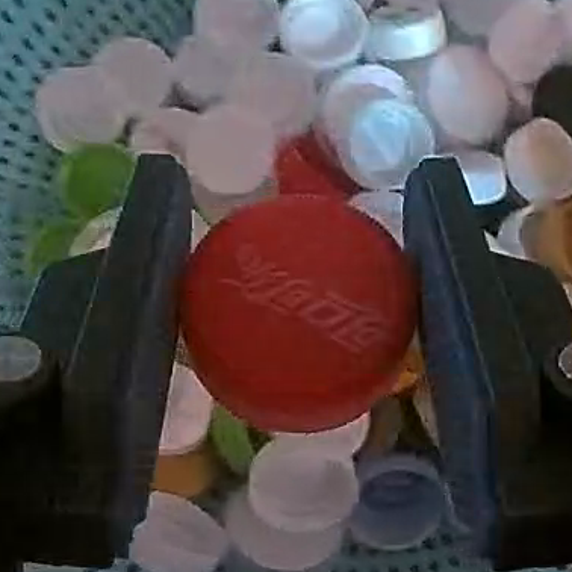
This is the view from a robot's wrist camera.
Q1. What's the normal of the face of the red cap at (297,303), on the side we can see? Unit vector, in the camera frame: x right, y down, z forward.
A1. (-0.12, -0.46, -0.88)

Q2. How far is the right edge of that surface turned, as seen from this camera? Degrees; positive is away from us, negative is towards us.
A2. -7

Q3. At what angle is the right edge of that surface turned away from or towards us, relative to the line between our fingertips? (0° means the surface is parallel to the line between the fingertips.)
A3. towards us by 8 deg

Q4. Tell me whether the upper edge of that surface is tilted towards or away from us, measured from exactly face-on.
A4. away from us

